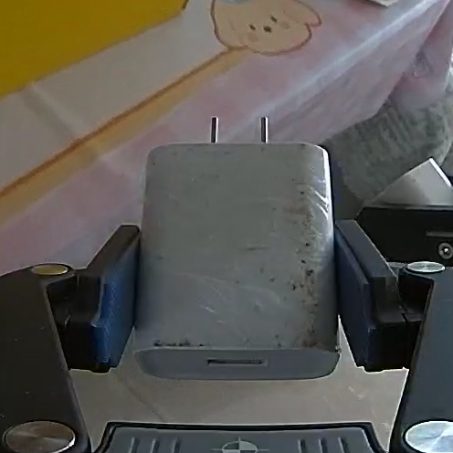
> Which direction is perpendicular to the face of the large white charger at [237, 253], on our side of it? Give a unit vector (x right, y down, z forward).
(-0.08, -0.42, -0.90)
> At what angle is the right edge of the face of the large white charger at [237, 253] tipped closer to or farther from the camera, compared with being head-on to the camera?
closer by 4 degrees
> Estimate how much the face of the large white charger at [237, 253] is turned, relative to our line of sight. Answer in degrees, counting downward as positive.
-23
